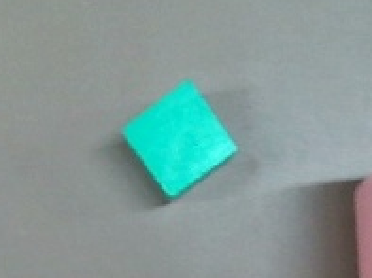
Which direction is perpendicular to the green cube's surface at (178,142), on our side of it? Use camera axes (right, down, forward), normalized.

(0.00, -0.12, -0.99)

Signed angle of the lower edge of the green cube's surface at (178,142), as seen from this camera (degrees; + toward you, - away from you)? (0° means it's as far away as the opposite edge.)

7

